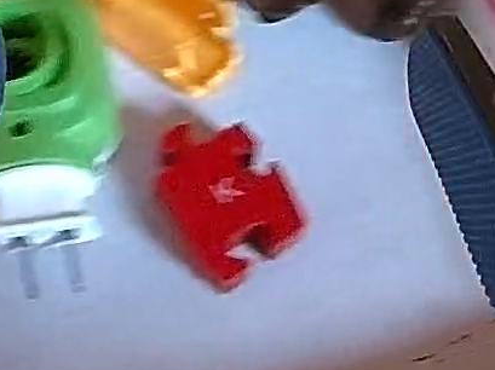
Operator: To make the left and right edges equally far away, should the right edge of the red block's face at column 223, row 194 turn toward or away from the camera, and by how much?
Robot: turn it 1° toward the camera
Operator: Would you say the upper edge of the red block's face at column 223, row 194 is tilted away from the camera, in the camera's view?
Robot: yep
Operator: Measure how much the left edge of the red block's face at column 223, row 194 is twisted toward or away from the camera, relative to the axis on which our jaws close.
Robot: 1° away from the camera
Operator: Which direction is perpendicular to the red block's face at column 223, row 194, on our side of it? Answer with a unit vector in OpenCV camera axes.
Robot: [0.04, -0.34, -0.94]
